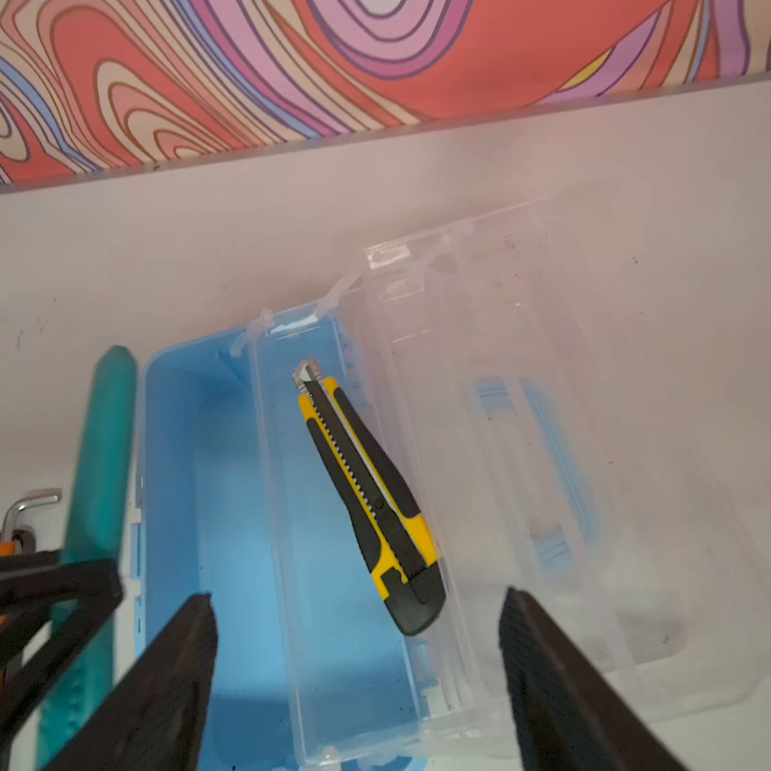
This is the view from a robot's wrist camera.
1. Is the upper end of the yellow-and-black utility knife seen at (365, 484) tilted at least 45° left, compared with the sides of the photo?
No
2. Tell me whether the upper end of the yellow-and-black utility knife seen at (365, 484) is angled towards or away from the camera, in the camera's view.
Away
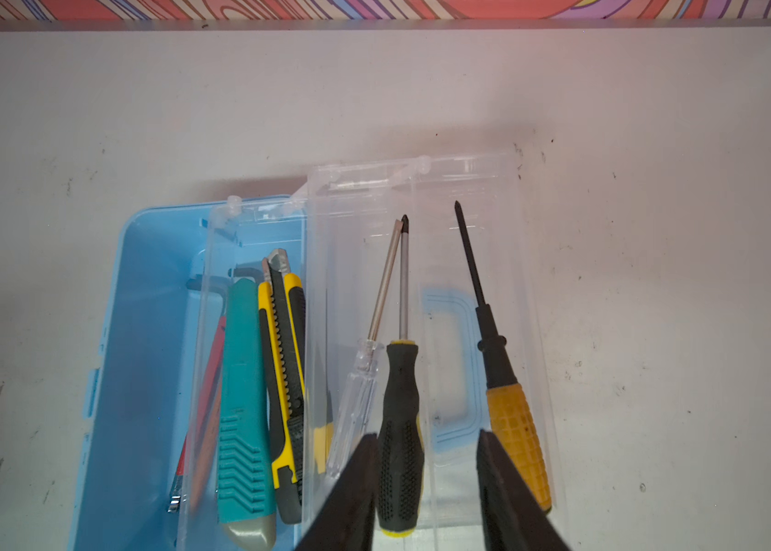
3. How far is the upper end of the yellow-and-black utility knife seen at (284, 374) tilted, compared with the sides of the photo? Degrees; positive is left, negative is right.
2
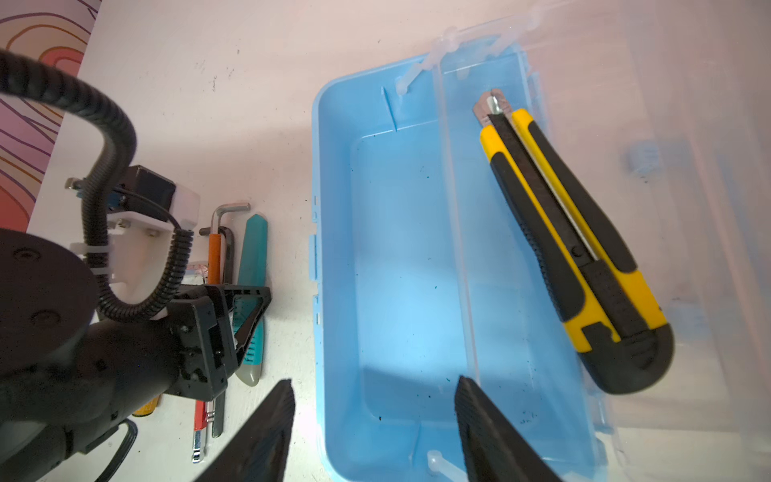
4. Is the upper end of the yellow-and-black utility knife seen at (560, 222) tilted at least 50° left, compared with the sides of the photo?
No
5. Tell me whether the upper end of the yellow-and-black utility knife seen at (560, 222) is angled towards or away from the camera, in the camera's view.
Away
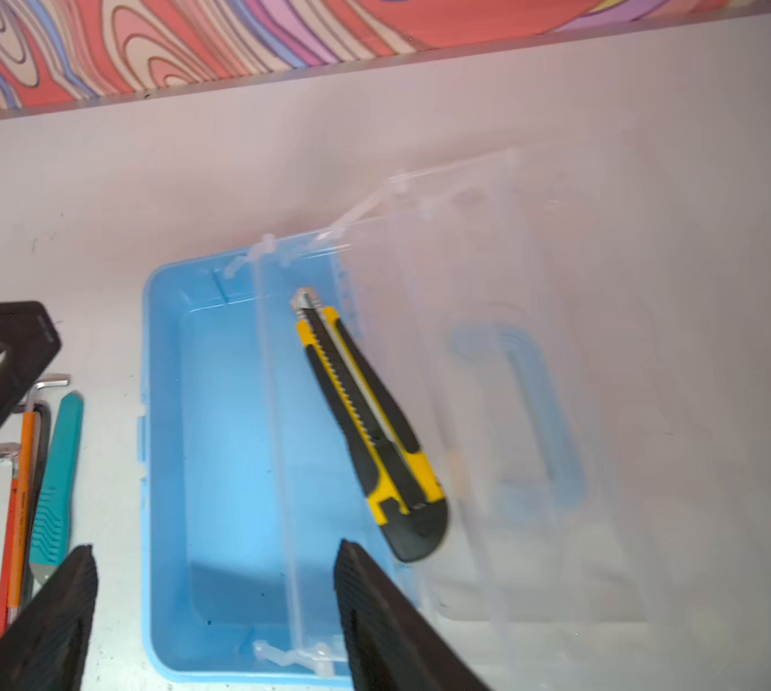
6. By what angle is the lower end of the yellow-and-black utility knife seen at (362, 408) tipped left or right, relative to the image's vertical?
Right by 27°
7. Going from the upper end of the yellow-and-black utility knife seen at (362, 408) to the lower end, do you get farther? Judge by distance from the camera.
No
